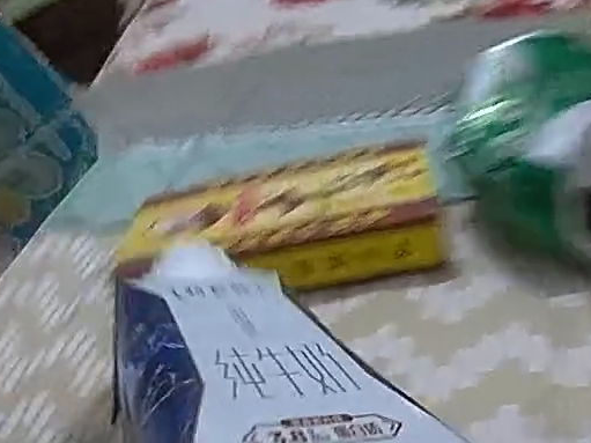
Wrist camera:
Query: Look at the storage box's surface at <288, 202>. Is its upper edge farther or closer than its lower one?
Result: Farther
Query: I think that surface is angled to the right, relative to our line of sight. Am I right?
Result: No
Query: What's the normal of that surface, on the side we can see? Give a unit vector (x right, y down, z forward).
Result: x=-0.27, y=-0.81, z=-0.52
